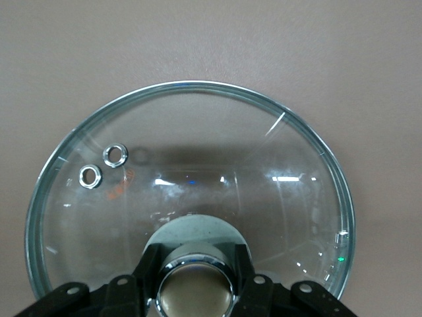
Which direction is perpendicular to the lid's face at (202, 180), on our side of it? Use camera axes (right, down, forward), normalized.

(0.02, 0.12, -0.99)

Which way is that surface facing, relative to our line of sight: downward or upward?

Downward.

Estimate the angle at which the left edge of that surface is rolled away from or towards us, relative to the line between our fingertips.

2 deg towards us.

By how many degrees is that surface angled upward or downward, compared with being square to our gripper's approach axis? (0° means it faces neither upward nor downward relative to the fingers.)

3 deg downward.

